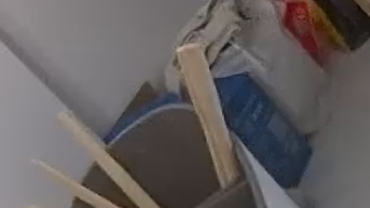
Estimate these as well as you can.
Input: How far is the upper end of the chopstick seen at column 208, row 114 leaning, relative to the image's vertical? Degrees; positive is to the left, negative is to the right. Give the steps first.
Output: Ends: upper column 186, row 42; lower column 232, row 185
Result: 18
